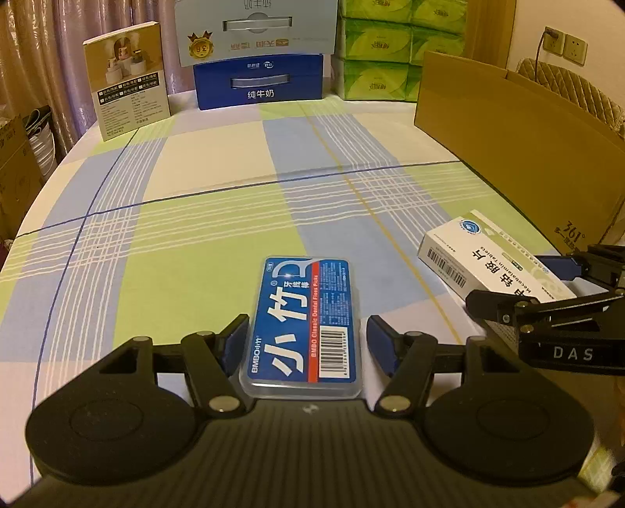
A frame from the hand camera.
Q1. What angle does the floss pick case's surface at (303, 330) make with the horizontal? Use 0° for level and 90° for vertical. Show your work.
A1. Normal (right, down, forward): (0.02, -0.70, -0.71)
Up: (0.03, -0.68, -0.73)
Result: 2°

